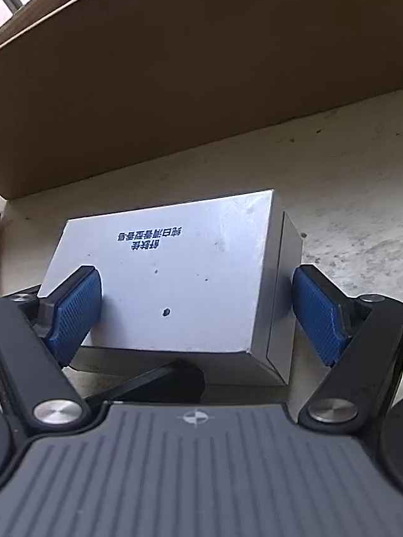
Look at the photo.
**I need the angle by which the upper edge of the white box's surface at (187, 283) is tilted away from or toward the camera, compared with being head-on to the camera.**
27° away from the camera.

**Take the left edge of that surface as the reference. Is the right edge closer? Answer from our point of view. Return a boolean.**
True

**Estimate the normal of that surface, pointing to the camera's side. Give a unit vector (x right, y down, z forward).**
[-0.43, -0.42, -0.80]

